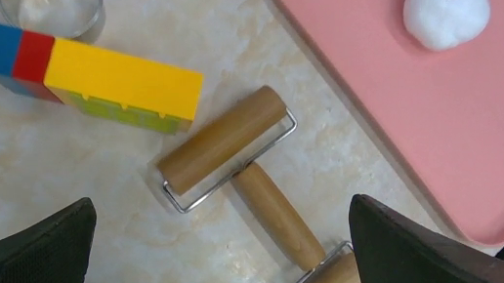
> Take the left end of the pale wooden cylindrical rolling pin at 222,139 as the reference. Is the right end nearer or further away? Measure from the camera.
further away
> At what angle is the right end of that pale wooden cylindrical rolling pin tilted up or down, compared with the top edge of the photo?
up by 37°
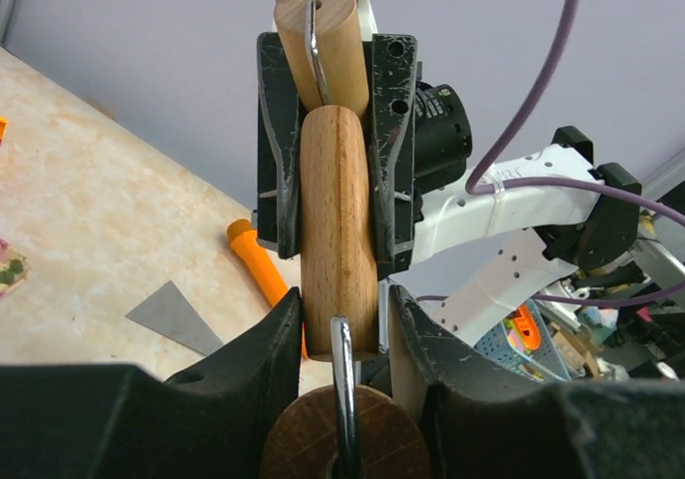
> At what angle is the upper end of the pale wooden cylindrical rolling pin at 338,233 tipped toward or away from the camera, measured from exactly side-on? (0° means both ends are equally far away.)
away by 29°
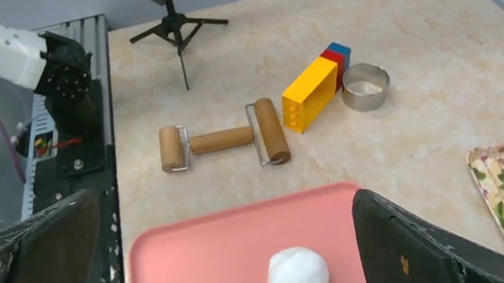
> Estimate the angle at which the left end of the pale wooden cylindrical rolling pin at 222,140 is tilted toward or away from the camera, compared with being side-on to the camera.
toward by 3°
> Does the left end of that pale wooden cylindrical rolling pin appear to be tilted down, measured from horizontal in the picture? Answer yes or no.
yes
